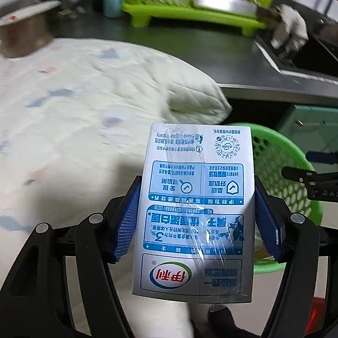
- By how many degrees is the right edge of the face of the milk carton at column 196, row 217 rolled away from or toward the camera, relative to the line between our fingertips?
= 1° toward
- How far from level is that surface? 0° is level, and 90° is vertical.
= 14°
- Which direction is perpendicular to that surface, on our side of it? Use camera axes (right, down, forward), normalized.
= (-0.13, -0.33, -0.93)
